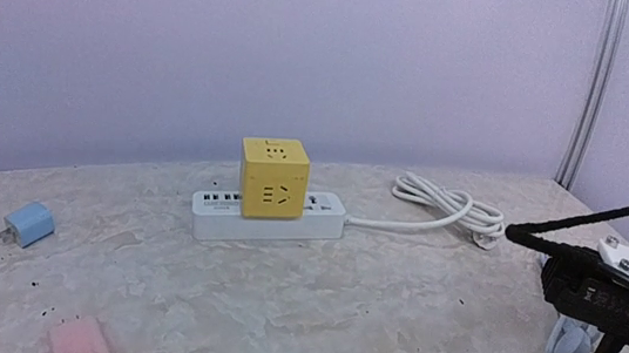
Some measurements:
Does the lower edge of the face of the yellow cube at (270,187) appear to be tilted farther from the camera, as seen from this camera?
Yep
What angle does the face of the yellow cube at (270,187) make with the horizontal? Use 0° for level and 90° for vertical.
89°
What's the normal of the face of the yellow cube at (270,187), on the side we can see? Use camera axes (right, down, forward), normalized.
(0.20, 0.45, -0.87)
